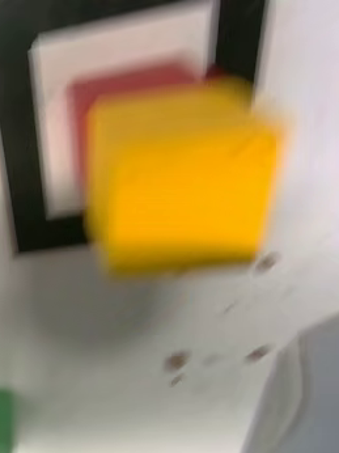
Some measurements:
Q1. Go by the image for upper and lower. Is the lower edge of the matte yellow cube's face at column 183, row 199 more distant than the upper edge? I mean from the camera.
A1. yep

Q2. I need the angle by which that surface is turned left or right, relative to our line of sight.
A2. right by 19°

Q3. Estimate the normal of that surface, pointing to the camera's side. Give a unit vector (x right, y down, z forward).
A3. [0.27, 0.45, -0.85]

